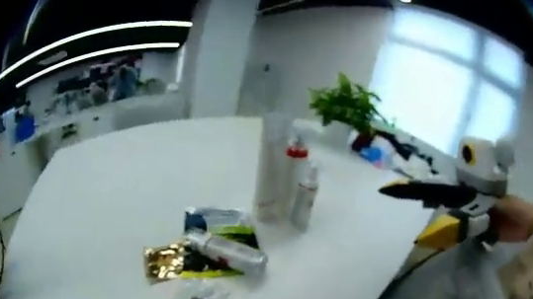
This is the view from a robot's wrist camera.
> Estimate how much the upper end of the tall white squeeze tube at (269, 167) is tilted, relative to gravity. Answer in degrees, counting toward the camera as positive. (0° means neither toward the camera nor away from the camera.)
-2
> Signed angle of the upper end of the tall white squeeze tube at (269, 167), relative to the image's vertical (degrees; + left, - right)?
-8
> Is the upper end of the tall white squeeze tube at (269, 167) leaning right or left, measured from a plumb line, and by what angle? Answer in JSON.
{"direction": "left", "degrees": 2}
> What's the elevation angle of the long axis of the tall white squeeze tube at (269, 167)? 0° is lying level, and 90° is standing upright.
87 degrees.
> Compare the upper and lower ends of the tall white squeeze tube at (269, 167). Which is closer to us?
Upper.
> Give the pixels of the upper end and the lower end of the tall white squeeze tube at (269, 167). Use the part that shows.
(278, 113) and (262, 221)
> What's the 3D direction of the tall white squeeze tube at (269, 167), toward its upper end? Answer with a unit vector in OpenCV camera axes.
[0.13, -0.95, -0.27]
